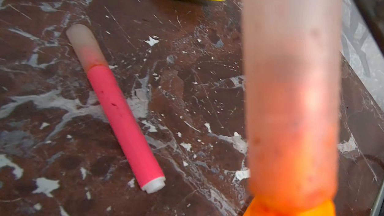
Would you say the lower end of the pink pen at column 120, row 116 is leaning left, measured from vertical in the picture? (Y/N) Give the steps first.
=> Ends: lower column 156, row 191; upper column 75, row 24
Result: N
